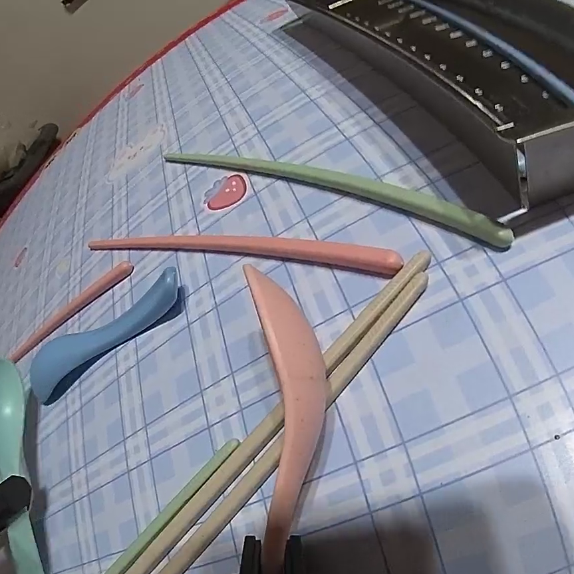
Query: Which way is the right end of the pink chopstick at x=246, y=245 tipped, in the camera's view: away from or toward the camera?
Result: Toward the camera
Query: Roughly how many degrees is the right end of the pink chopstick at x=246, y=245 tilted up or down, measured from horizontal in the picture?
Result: 4 degrees down
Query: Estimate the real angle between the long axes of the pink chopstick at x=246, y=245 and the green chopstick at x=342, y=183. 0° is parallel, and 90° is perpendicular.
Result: 13 degrees
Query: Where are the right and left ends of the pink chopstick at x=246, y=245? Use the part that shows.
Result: x=402, y=266 and x=88, y=245
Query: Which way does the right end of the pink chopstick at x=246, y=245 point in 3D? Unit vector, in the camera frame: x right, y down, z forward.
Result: [0.78, 0.14, -0.61]
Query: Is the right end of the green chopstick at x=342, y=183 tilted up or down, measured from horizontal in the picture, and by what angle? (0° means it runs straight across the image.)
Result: 14 degrees down
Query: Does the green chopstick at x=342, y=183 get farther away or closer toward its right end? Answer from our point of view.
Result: Closer
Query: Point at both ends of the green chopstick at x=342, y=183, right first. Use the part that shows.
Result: x=512, y=241 and x=164, y=157
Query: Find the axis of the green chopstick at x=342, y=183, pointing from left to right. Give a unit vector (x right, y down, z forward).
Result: [0.67, 0.33, -0.66]
